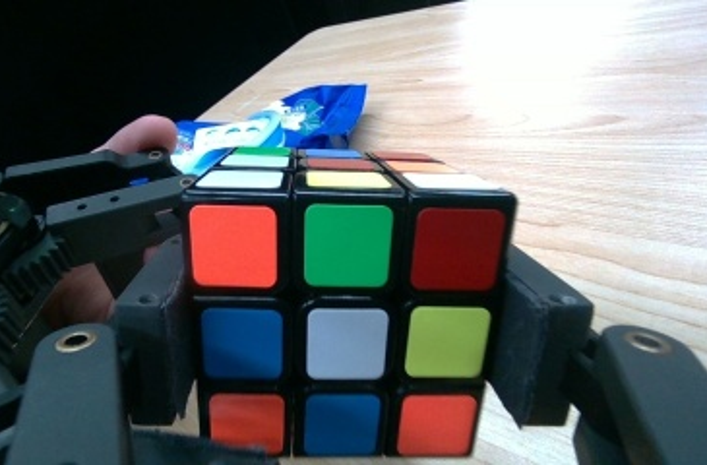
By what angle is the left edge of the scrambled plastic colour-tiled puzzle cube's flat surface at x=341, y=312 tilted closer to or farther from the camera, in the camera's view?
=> closer by 9°
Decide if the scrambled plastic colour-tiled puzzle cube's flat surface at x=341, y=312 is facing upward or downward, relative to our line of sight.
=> down
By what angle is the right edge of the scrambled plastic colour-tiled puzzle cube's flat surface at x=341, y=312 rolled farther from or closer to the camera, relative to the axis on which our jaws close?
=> farther by 2°
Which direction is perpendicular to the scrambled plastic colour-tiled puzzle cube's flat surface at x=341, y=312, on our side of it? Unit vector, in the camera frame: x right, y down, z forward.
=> (0.17, 0.26, -0.95)
